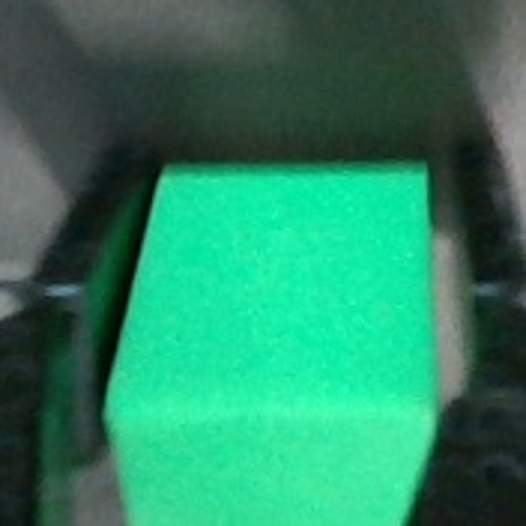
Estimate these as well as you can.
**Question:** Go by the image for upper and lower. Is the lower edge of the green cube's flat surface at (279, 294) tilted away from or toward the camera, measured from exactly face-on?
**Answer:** toward

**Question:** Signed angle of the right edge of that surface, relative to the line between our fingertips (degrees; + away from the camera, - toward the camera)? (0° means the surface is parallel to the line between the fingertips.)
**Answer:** 1

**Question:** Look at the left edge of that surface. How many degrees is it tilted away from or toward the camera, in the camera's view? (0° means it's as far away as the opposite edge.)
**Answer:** away by 4 deg

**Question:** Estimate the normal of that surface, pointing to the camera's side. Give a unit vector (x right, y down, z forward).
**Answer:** (-0.05, -0.72, -0.69)

